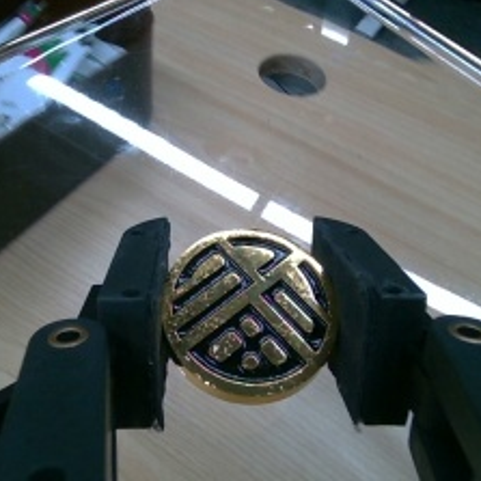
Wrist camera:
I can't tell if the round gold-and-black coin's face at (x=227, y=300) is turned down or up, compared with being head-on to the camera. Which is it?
up
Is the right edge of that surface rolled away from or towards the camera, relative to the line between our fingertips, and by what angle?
2 degrees towards
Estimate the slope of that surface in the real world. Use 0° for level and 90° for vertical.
8 degrees
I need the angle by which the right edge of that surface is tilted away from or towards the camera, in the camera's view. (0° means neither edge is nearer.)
2 degrees away
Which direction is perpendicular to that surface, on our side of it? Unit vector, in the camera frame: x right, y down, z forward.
(0.05, -0.48, -0.88)
